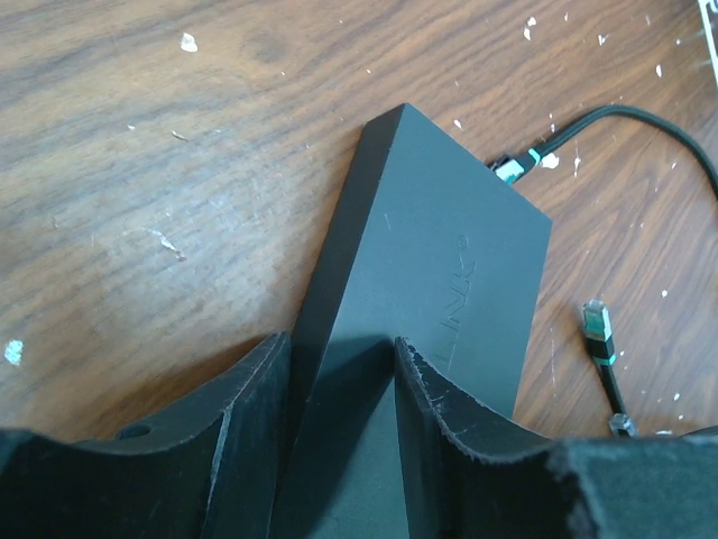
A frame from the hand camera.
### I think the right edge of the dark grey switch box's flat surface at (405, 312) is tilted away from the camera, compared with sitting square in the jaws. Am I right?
yes

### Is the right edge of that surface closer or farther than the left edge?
farther

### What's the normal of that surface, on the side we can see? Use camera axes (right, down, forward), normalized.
x=0.55, y=-0.04, z=-0.83

